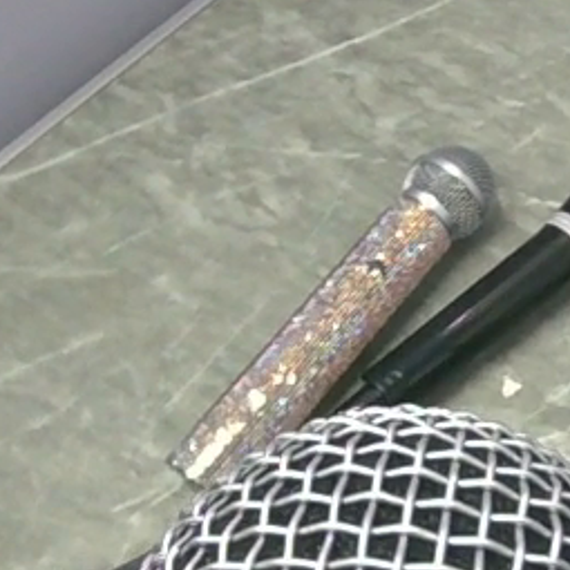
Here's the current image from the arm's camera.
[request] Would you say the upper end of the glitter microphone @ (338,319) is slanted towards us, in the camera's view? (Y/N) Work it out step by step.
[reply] Ends: upper (482,158); lower (191,483)
Axis, lower to upper (right, down, forward): [0.66, -0.71, 0.24]
Result: N
